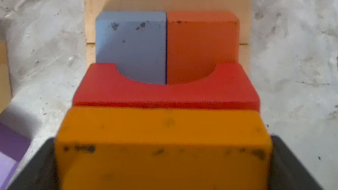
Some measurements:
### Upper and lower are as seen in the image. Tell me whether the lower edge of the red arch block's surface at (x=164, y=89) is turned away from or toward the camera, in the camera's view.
toward the camera

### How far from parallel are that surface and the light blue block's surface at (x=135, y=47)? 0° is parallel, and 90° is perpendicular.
88 deg

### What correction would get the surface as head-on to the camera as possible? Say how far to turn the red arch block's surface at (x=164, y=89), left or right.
turn it 1 deg left

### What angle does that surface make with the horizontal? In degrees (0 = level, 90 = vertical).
90 deg

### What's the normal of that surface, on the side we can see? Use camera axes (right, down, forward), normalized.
[0.01, -0.90, -0.44]

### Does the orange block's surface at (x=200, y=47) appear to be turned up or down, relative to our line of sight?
down

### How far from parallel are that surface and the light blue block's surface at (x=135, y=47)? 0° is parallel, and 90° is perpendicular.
0 deg

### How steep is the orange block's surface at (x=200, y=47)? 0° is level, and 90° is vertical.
3 deg

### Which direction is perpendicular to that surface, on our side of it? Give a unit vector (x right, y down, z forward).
[0.01, 0.41, -0.91]

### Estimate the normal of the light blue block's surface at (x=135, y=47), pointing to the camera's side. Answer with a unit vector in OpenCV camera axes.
[0.01, 0.41, -0.91]

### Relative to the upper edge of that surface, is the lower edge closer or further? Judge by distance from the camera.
further

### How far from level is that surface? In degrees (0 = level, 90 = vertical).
2 deg

